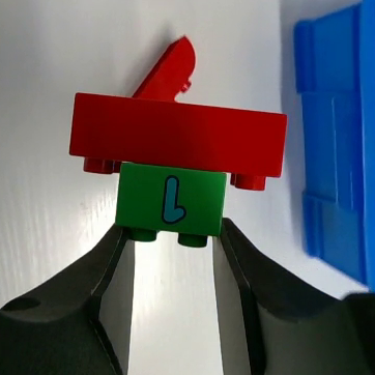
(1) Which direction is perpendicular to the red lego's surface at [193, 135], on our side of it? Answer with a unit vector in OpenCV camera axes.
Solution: [0.02, 0.06, -1.00]
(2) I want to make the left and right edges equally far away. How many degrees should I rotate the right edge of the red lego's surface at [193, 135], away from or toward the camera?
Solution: turn it toward the camera by 2 deg
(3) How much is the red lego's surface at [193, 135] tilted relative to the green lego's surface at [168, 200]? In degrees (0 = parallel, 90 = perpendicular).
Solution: 2 deg
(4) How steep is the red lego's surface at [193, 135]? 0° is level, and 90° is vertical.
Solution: 18 deg
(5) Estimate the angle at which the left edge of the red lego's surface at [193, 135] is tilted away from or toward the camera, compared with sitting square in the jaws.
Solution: 0 deg
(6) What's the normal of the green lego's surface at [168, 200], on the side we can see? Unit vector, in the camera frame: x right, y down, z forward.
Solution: [0.03, 0.09, -1.00]
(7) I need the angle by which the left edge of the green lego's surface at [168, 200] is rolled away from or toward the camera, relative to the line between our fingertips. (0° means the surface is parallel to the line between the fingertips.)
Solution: 0 deg
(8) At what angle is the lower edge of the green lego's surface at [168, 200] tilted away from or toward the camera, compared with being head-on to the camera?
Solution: away by 7 deg
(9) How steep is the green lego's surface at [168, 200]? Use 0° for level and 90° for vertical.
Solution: 17 deg
